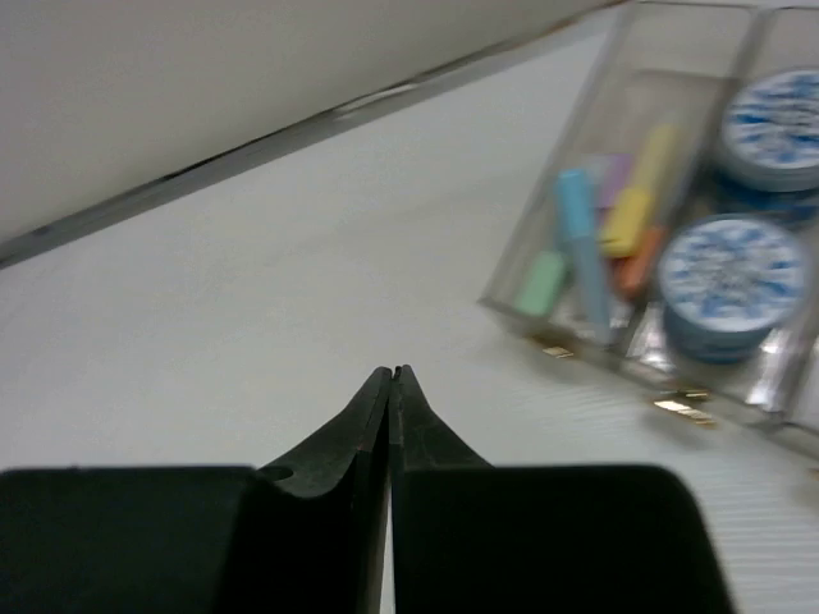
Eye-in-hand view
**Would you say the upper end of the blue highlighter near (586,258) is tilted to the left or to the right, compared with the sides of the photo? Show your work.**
Ends: upper (568,170); lower (603,345)
Result: To the left.

